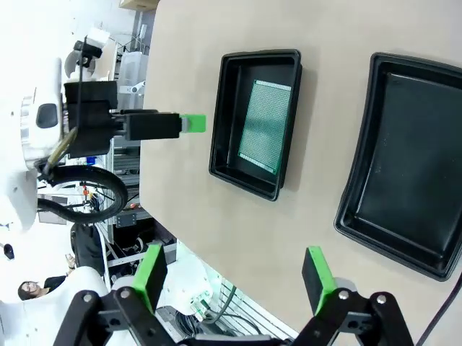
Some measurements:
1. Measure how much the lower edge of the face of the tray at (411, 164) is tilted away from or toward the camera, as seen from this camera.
Away by 2 degrees.
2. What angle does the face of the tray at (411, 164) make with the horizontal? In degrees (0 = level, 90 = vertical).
1 degree.
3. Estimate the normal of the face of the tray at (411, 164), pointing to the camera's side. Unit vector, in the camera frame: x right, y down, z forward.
(-0.73, 0.07, -0.68)
